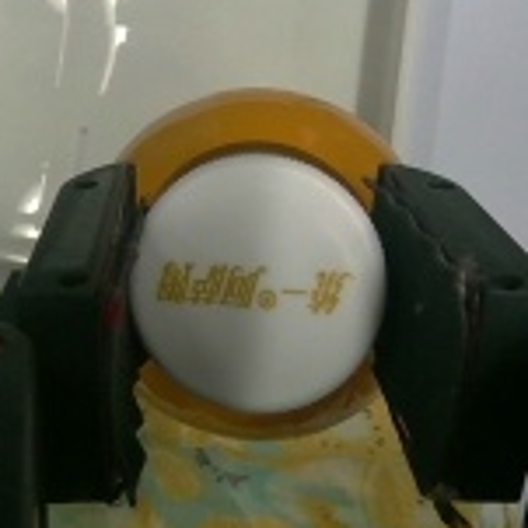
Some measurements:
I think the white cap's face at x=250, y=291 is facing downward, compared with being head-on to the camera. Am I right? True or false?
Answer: true
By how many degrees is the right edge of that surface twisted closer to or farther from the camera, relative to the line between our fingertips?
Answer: closer to the camera by 3 deg
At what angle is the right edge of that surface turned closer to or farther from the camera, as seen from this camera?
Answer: farther from the camera by 1 deg
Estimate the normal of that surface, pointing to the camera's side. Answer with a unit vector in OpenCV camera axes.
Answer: (0.04, 0.12, -0.99)
